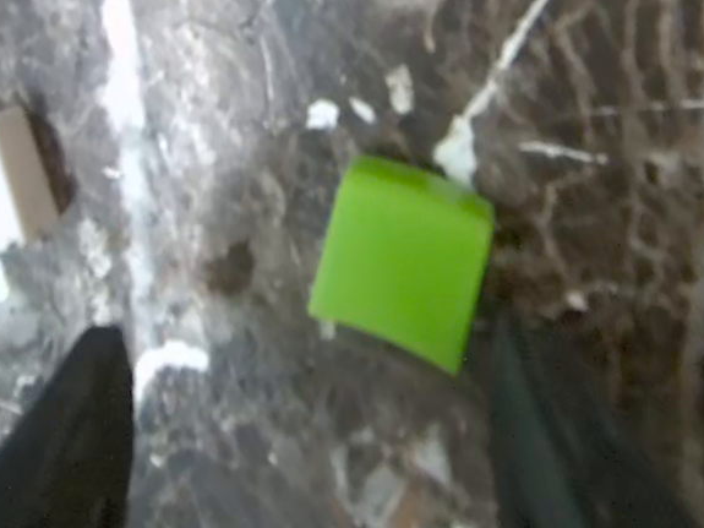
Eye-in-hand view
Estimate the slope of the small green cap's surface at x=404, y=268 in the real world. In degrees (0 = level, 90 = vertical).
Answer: 3 degrees.
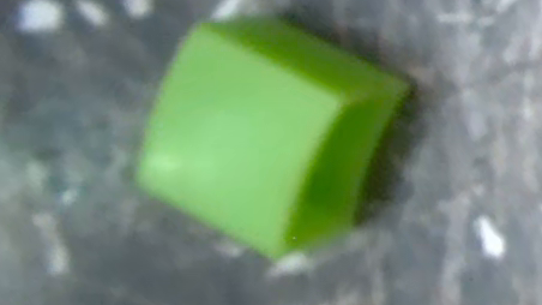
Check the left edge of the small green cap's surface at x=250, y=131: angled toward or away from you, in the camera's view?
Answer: Away.
